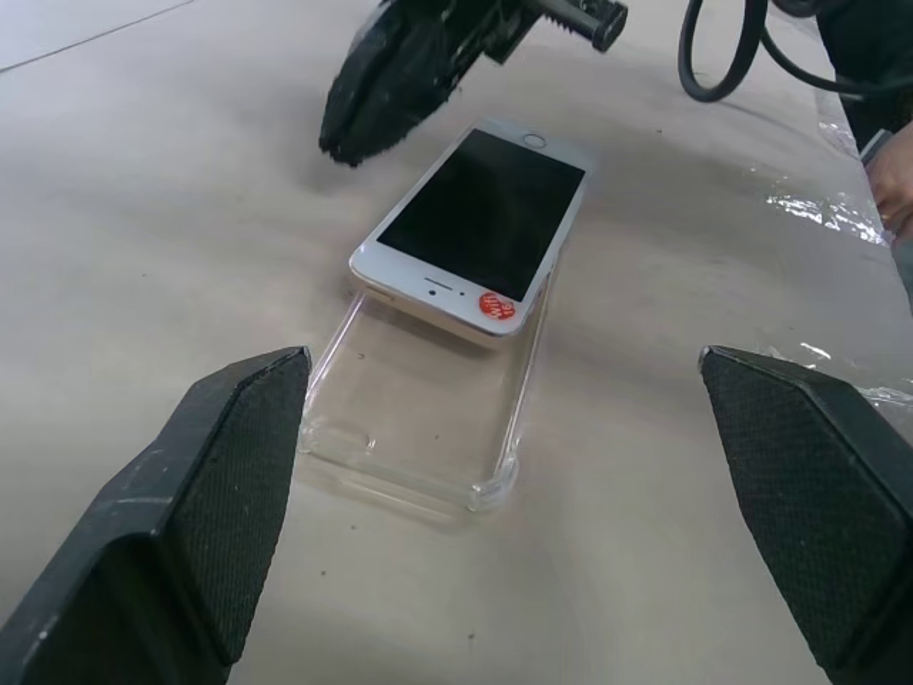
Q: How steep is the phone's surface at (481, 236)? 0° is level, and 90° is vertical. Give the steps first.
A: Normal (right, down, forward): x=0.18, y=-0.65, z=-0.74
Up: x=0.18, y=-0.66, z=-0.73
Result: 1°.
